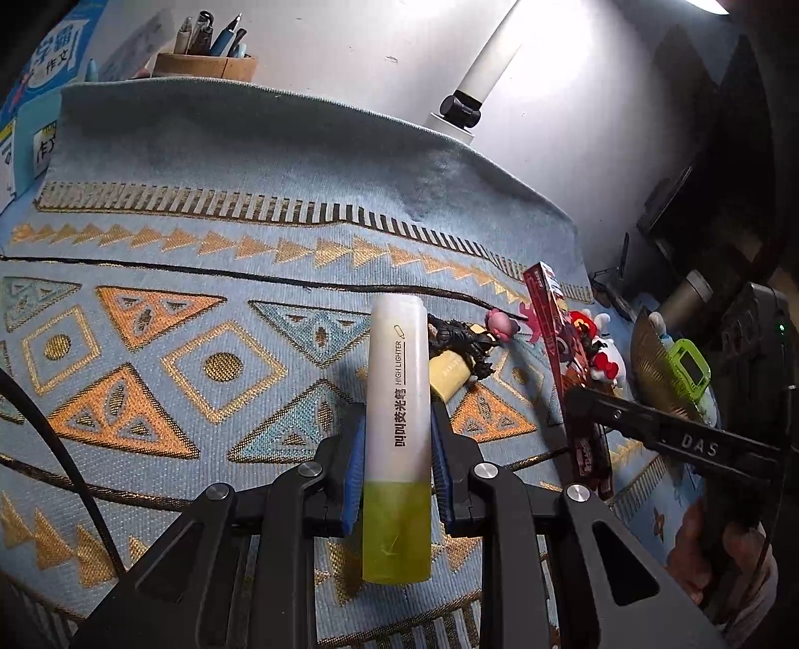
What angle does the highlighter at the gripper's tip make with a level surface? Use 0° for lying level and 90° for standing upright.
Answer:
11 deg
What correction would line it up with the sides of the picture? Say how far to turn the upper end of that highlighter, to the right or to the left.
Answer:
turn it left by 1 deg
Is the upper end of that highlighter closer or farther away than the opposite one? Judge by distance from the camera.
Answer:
farther away
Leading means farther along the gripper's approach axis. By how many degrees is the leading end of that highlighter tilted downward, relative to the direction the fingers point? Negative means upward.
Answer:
-44
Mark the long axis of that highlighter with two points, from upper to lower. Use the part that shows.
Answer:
398,294 and 394,585
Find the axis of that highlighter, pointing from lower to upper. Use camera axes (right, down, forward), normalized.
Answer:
x=0.01, y=-0.84, z=0.53
